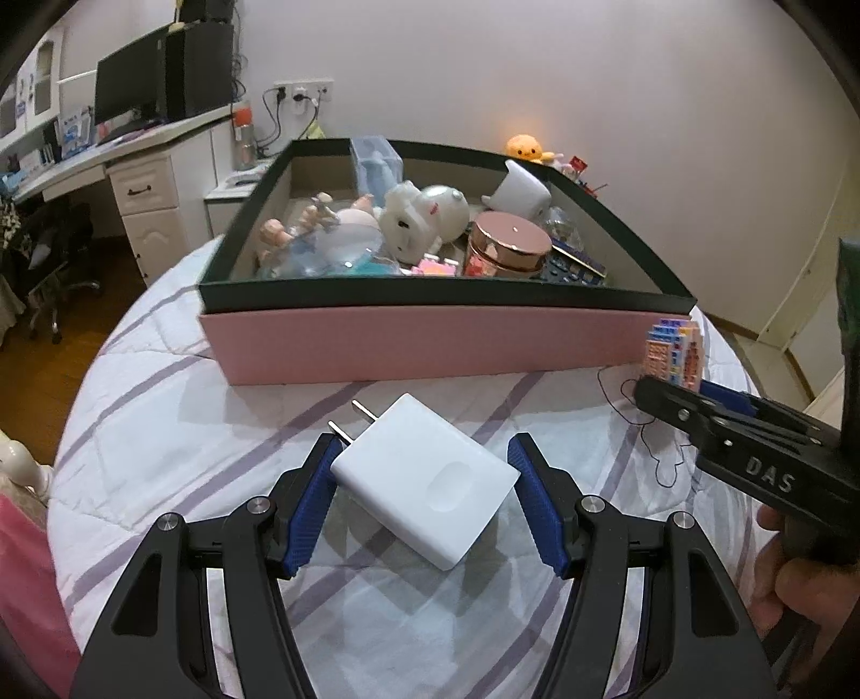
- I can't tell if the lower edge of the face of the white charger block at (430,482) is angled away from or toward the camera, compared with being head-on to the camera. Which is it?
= Toward the camera
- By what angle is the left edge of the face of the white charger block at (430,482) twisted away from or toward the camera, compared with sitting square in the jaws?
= Toward the camera by 9°
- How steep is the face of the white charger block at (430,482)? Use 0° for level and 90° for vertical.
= 4°
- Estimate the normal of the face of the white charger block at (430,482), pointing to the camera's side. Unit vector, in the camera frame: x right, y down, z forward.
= x=0.19, y=-0.62, z=-0.76
